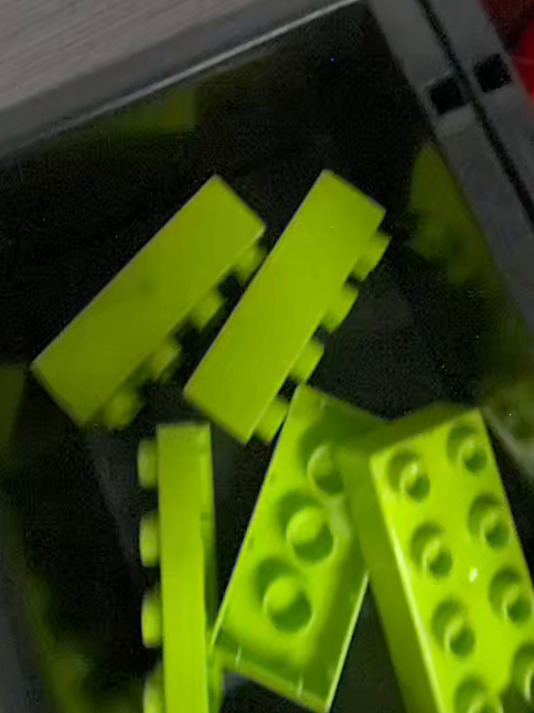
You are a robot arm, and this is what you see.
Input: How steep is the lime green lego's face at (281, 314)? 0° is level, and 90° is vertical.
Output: 6 degrees
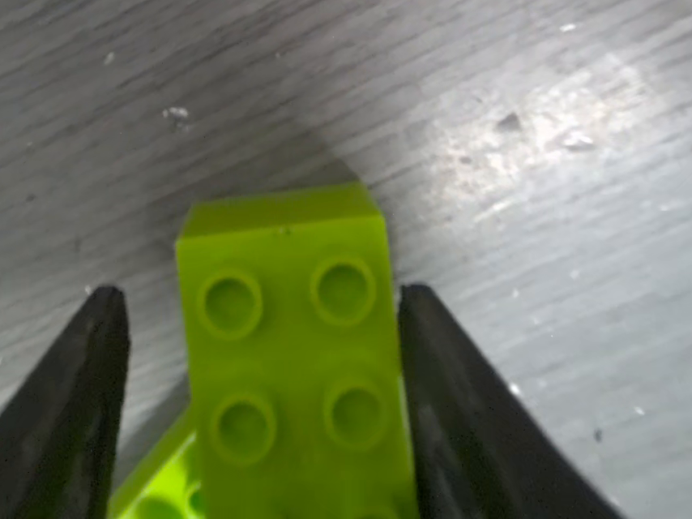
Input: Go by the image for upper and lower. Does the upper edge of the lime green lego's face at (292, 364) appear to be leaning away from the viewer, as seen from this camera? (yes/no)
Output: No
